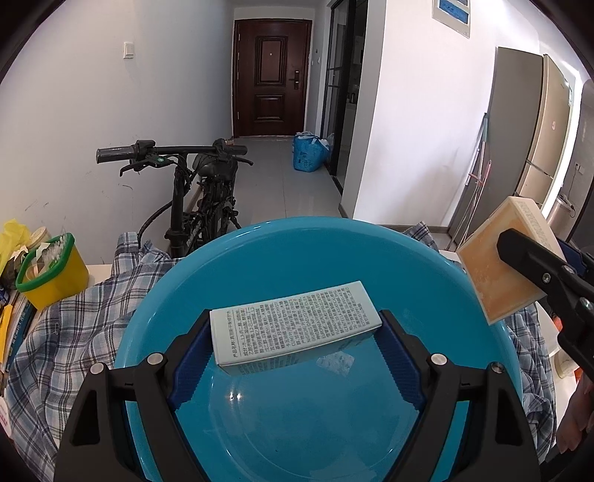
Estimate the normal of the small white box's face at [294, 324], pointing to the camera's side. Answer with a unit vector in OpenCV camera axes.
[0.08, -0.69, -0.72]
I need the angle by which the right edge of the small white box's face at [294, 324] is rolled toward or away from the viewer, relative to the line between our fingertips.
4° away
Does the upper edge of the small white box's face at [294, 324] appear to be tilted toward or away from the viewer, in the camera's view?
Away
